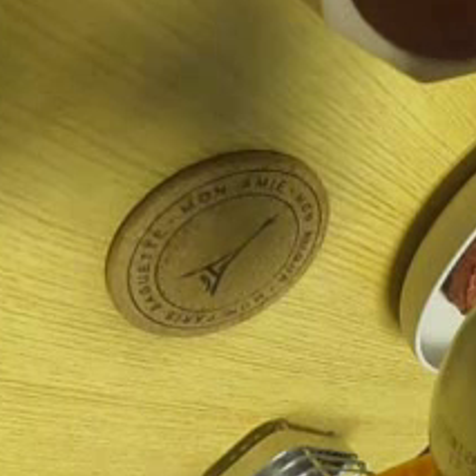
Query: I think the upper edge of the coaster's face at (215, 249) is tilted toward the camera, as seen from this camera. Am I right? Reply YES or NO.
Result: YES
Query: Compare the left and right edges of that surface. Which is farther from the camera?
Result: right
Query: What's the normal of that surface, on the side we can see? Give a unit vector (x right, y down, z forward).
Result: (0.49, 0.57, -0.66)
